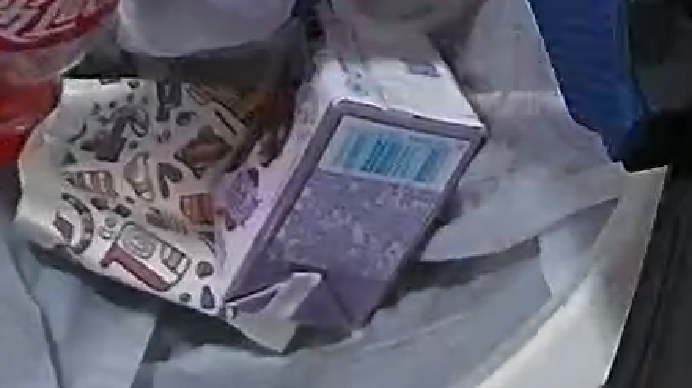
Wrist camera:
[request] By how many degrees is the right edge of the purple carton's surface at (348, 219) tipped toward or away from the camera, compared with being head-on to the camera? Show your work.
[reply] Normal (right, down, forward): [0.08, 0.59, -0.80]
Result: 6° away from the camera
